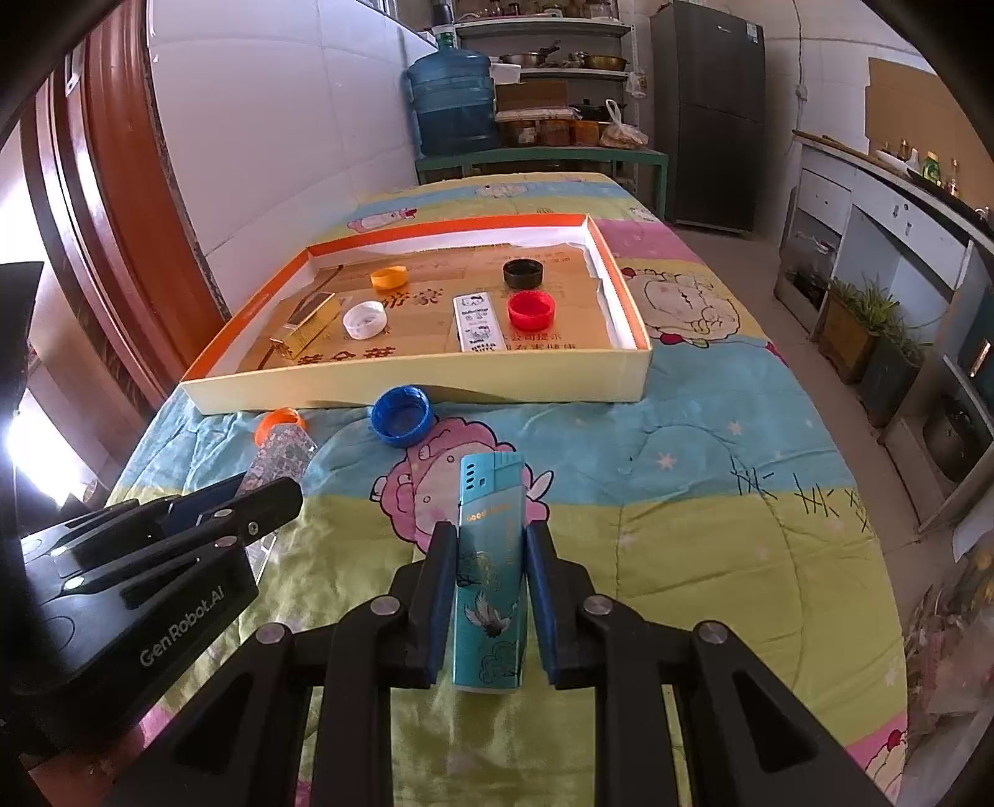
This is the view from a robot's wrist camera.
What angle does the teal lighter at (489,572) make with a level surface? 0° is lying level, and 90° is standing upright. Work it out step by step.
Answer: Ends: upper (490,451); lower (489,692)
Axis, lower to upper (right, down, forward): (0.00, -0.84, 0.54)
Up: (-0.09, -0.71, -0.70)
Result: 13 deg
